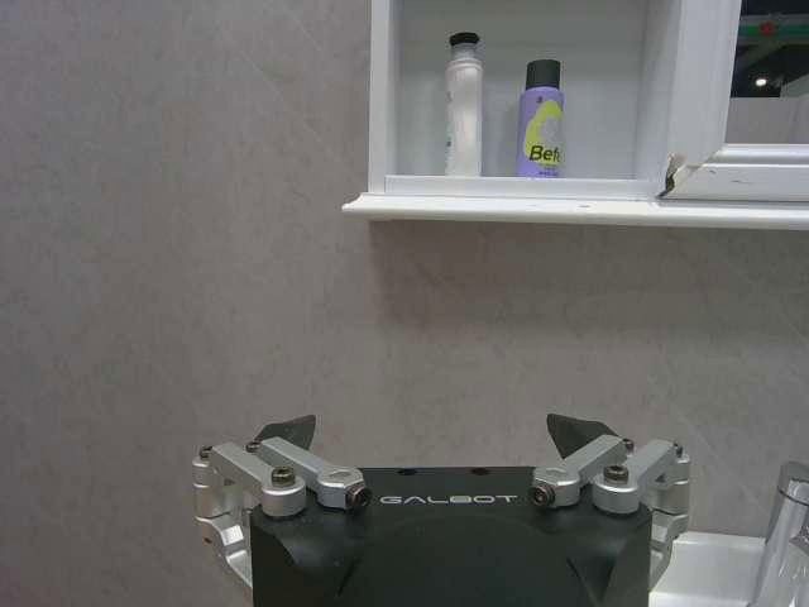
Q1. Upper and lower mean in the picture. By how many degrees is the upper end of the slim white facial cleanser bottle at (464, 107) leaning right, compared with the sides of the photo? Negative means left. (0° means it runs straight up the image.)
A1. 0

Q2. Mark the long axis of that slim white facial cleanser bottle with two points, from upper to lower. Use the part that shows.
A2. (464, 33) and (465, 175)

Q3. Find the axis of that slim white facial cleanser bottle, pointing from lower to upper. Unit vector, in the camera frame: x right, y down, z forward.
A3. (-0.02, -0.99, -0.11)

